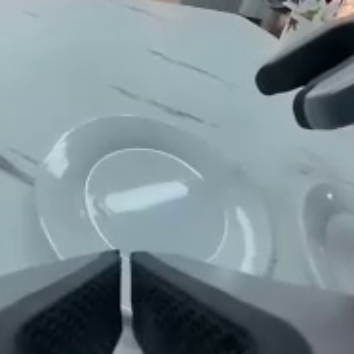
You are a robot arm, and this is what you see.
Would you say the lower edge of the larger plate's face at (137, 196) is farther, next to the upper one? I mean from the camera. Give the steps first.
Normal (right, down, forward): (0.37, -0.62, -0.69)
Result: nope
